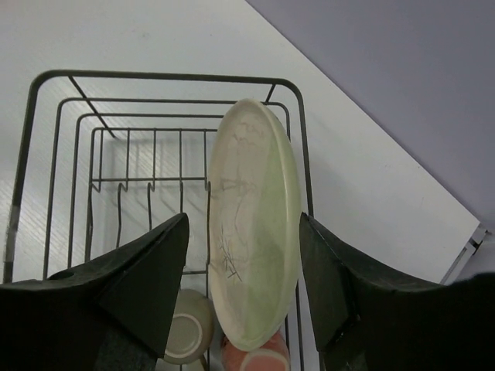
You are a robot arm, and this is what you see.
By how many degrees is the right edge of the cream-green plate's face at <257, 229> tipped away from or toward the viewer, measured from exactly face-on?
66° toward the viewer.
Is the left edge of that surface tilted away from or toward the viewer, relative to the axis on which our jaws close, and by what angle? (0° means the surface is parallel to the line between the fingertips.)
66° away from the viewer.
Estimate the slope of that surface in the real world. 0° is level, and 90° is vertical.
75°.
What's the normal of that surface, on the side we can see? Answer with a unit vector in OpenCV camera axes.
[-0.93, -0.05, -0.37]
